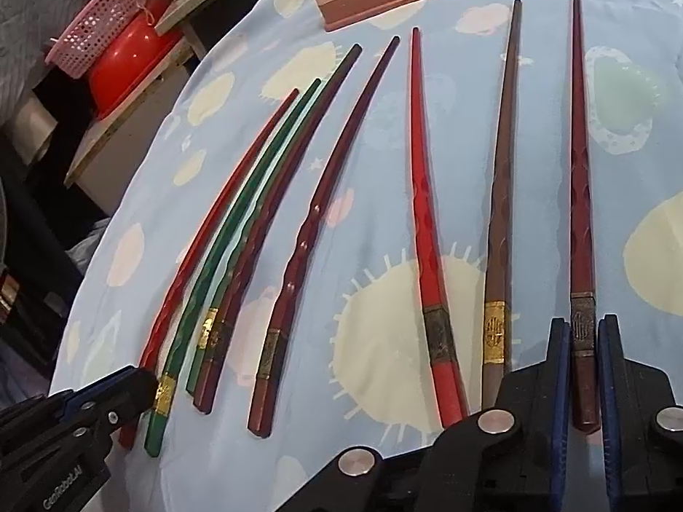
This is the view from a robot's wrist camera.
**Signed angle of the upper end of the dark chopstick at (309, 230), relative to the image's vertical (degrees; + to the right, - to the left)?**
19

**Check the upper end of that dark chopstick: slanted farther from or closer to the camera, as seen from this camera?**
Farther.

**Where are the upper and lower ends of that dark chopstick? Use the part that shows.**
(397, 37) and (257, 435)

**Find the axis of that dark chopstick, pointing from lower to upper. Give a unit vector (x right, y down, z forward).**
x=0.26, y=-0.84, z=0.48

